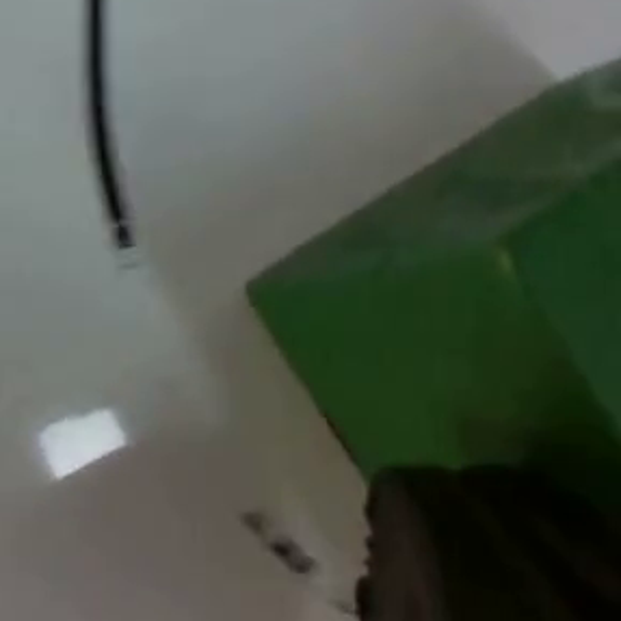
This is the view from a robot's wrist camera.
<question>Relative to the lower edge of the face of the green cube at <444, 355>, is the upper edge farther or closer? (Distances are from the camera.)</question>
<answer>Closer</answer>
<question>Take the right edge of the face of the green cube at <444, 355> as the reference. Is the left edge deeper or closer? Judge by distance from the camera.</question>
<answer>Deeper</answer>
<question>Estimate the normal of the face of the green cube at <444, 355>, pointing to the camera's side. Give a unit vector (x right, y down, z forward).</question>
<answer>(-0.82, 0.39, -0.41)</answer>
